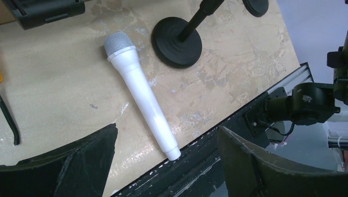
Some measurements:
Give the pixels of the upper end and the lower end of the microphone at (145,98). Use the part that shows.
(112,33) and (175,159)
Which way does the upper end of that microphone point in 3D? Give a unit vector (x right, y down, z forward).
[-0.42, -0.89, -0.17]
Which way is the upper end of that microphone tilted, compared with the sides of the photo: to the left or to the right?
Left
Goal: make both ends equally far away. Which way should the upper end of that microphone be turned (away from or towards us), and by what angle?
Turn it away from us by 7°
